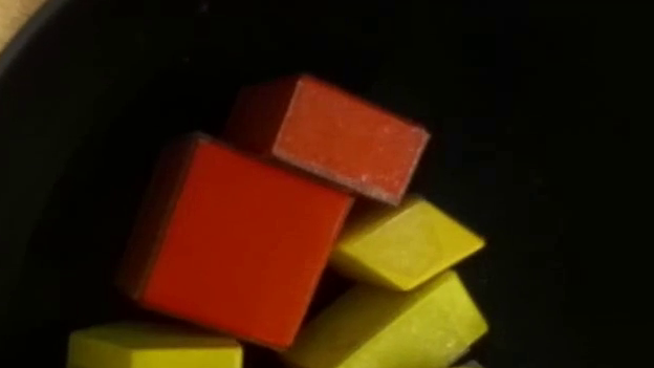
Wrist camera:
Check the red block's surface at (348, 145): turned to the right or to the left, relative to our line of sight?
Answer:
to the right
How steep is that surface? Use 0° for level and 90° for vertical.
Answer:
3 degrees
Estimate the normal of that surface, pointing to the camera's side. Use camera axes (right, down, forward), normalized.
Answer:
x=0.48, y=0.00, z=-0.88
